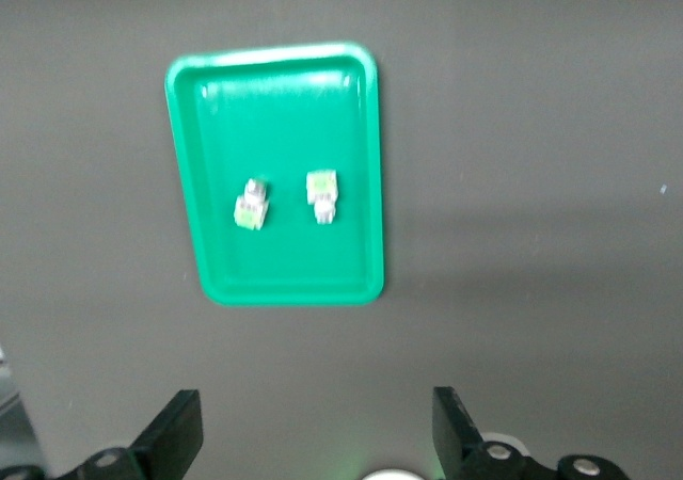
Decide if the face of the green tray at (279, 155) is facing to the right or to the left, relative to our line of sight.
To the left

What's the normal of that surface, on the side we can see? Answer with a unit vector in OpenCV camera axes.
(-0.13, 0.29, -0.95)

